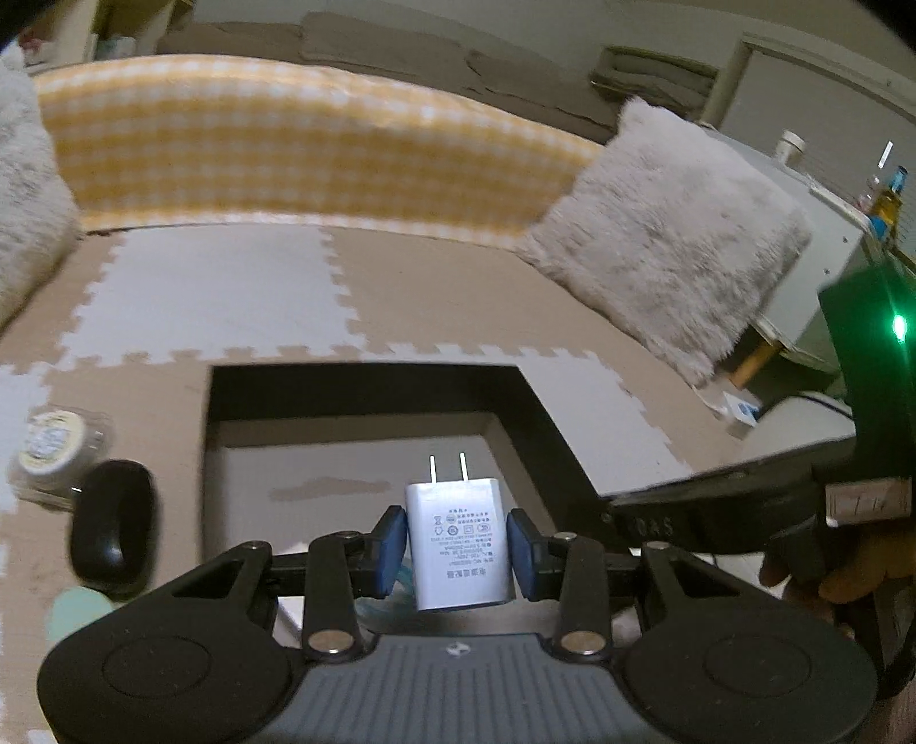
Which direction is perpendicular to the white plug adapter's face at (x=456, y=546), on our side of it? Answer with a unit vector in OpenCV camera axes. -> [0.07, -0.46, -0.89]
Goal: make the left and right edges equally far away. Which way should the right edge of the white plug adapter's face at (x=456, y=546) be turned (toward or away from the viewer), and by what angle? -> Turn it 4 deg toward the viewer.
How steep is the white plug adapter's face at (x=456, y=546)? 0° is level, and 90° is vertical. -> 28 deg.
